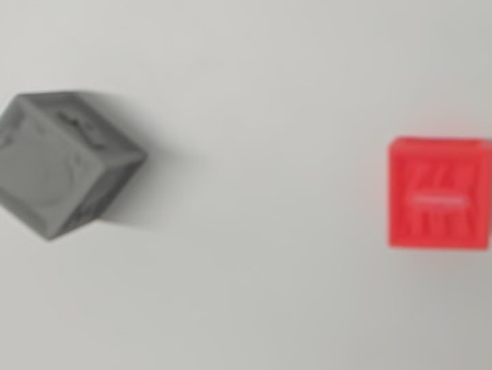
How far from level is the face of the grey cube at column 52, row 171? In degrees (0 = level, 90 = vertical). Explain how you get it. Normal (right, down, forward): x=-0.25, y=0.16, z=-0.96
Up: x=-0.28, y=0.14, z=-0.95
Result: 2 degrees
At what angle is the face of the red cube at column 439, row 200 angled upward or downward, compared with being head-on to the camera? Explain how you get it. Normal (right, down, forward): x=-0.26, y=0.10, z=-0.96
Result: down by 7 degrees
